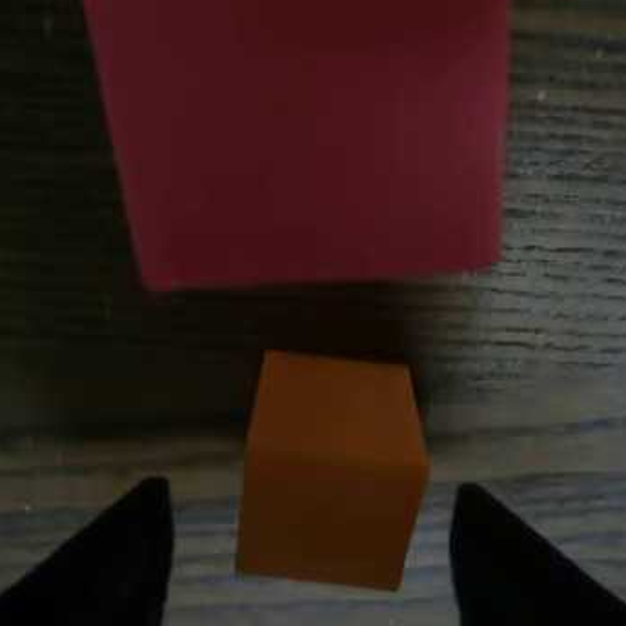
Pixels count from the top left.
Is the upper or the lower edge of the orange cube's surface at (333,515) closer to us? the upper edge
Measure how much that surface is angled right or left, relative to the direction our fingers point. 0°
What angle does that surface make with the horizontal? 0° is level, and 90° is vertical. 2°
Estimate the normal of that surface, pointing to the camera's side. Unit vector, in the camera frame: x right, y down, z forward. (-0.04, 0.40, -0.92)
